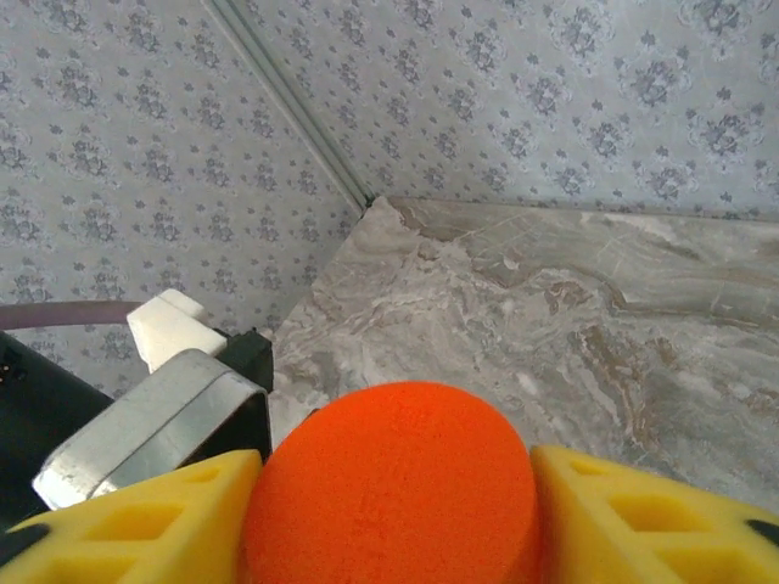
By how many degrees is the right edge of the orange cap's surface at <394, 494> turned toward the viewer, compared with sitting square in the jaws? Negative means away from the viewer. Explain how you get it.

Normal (right, down, forward): x=-0.11, y=-0.78, z=-0.62
Line between the fingertips: x=1.00, y=-0.02, z=-0.01
Result: 5

